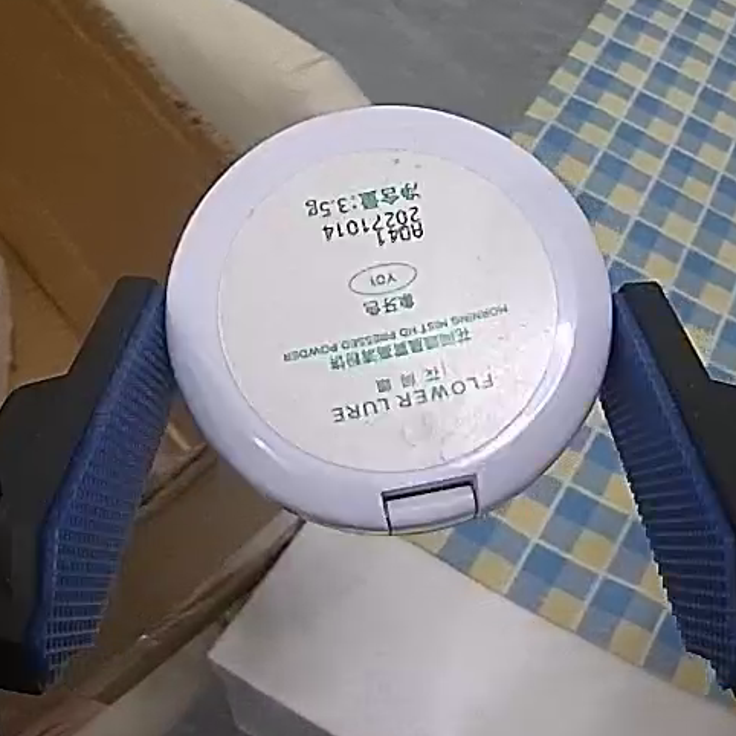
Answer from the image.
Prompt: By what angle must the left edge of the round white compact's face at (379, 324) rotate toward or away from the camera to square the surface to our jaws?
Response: Turn it toward the camera by 2°.

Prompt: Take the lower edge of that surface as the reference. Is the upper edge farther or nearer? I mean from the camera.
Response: Farther.

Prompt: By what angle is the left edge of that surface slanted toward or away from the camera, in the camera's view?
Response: Away from the camera by 1°.

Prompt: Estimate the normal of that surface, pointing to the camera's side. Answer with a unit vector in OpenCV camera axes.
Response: [-0.03, -0.21, -0.98]

